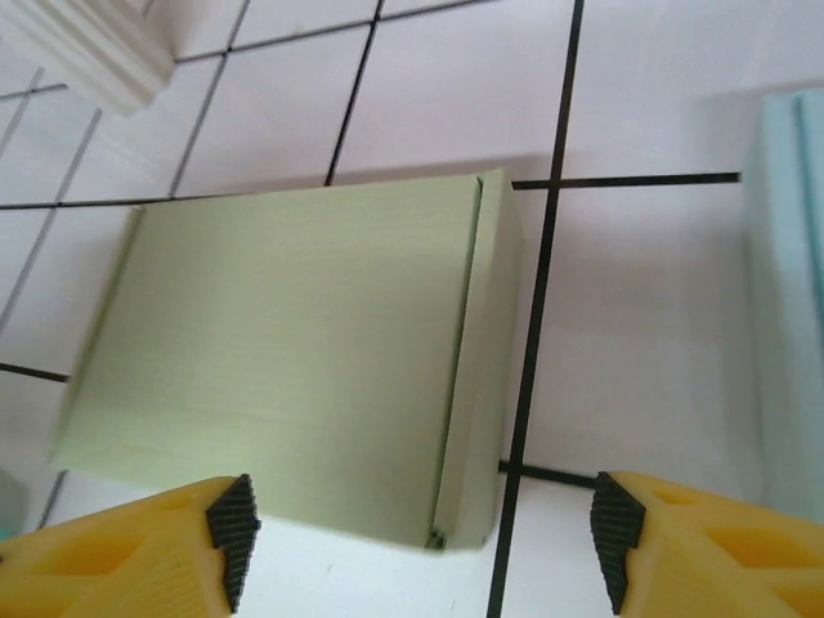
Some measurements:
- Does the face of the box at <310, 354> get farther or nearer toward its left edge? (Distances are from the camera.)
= farther
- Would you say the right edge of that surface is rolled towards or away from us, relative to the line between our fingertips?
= towards
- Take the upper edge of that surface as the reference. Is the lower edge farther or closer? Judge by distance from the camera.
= closer
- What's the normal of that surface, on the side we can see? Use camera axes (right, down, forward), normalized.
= (-0.37, -0.36, -0.86)
